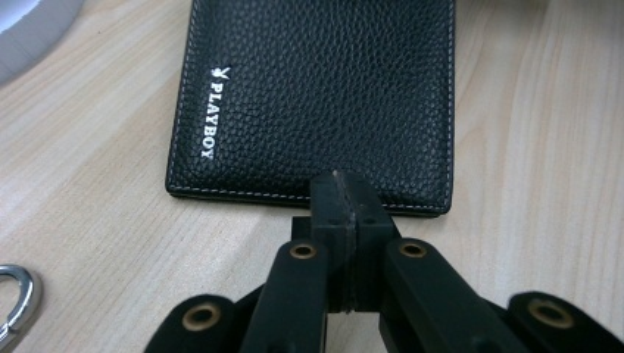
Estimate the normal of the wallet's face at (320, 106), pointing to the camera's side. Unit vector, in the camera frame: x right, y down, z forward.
(0.03, -0.18, -0.98)
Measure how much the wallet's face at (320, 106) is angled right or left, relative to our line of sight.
3° right
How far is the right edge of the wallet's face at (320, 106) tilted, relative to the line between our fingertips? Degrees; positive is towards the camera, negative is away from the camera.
-2
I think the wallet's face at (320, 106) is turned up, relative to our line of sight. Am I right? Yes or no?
Yes
